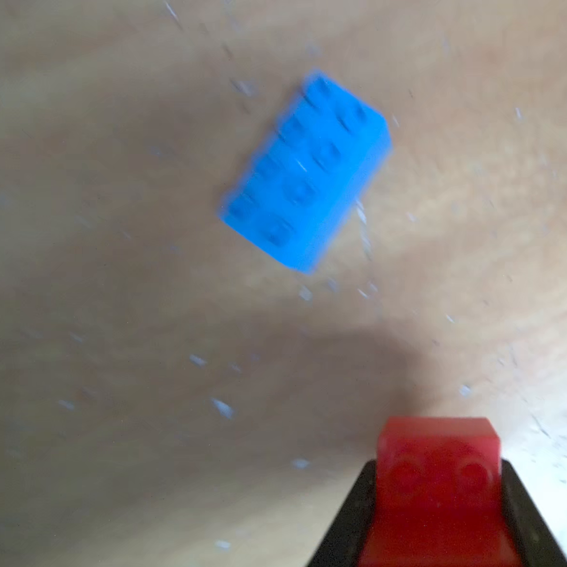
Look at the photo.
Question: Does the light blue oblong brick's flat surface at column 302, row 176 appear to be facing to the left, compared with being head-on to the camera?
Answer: Yes.

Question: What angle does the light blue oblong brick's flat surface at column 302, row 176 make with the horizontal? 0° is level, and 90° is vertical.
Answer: 1 degree.

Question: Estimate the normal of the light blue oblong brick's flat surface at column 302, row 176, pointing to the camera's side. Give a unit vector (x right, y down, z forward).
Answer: x=-0.39, y=-0.06, z=-0.92

